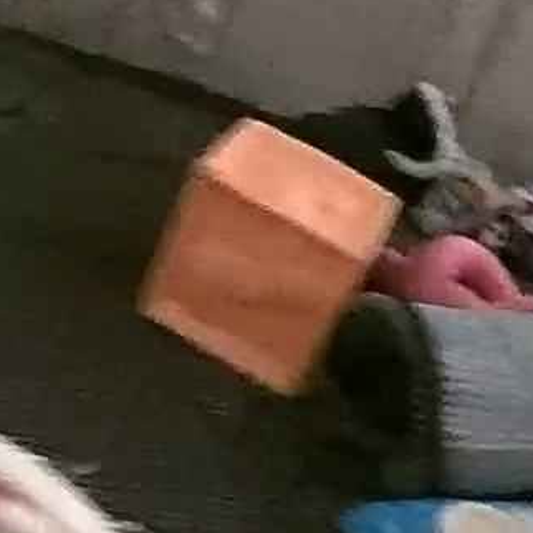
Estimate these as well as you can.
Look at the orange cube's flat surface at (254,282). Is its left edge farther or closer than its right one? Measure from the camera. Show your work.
Normal (right, down, forward): x=-0.21, y=0.25, z=-0.95
Result: farther

